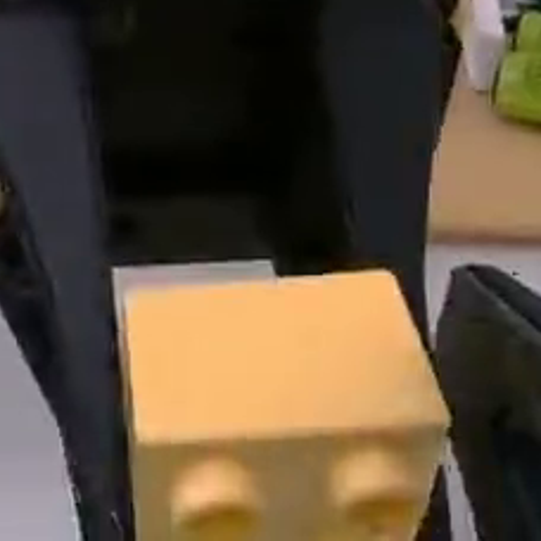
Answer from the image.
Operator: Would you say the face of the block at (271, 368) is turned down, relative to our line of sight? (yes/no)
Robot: No
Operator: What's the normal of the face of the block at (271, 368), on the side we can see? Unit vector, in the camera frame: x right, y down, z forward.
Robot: [0.04, -0.61, -0.79]
